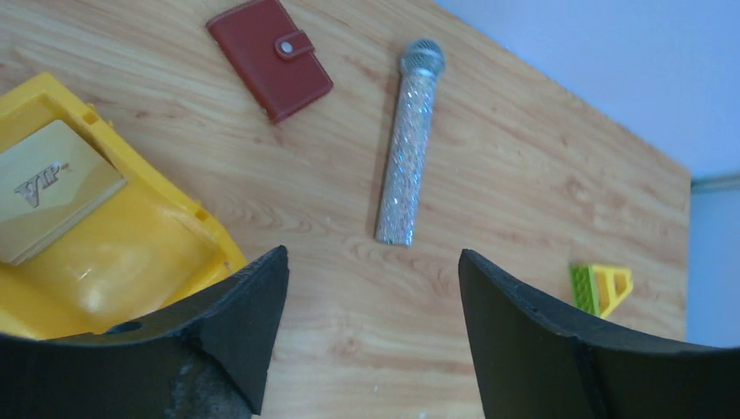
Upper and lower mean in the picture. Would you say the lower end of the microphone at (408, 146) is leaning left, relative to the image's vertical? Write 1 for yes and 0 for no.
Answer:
1
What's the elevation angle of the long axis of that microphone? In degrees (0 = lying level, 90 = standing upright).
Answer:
2 deg
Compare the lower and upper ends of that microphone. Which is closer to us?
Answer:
lower
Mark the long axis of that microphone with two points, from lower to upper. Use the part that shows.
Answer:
(394, 244) and (423, 38)
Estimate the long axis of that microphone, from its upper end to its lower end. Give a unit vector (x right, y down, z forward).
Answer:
(-0.15, 0.98, -0.15)
